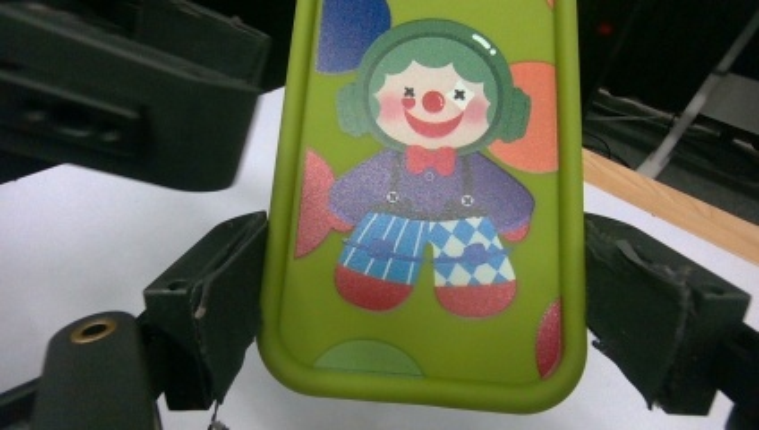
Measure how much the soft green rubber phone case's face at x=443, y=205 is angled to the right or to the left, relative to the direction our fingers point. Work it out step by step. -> Normal (right, down, forward): x=-0.05, y=-0.16, z=-0.99
Fingers: x=-0.01, y=-0.31, z=0.95
Result: 4° to the left
